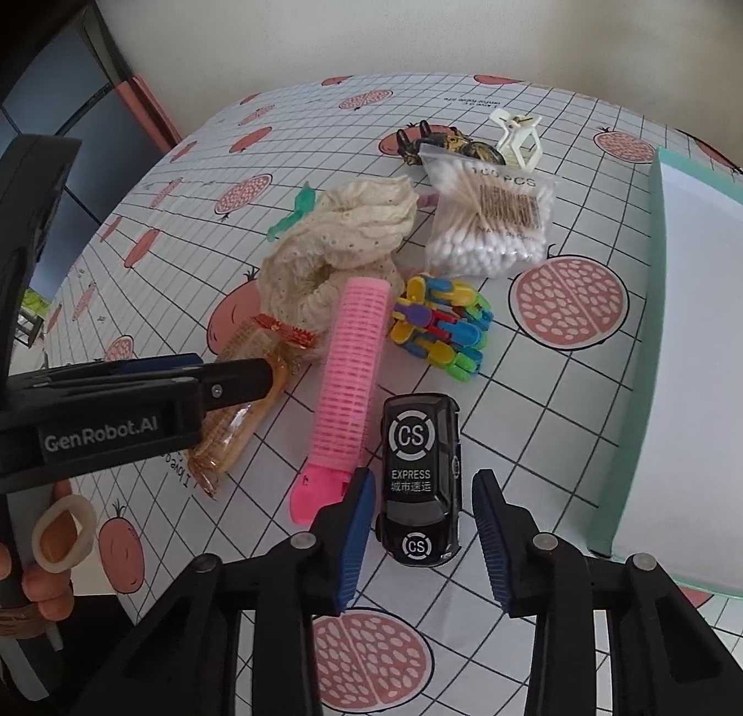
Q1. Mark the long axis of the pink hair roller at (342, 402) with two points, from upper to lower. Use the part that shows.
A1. (375, 277) and (316, 528)

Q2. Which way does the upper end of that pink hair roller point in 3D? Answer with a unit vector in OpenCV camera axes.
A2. [0.24, -0.96, 0.17]

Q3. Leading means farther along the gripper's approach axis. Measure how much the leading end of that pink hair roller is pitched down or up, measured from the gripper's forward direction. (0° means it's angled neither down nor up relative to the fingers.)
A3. 68 degrees up

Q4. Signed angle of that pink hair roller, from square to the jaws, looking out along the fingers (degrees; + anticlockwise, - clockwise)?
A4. -13

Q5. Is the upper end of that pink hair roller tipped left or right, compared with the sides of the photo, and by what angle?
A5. 13 degrees right

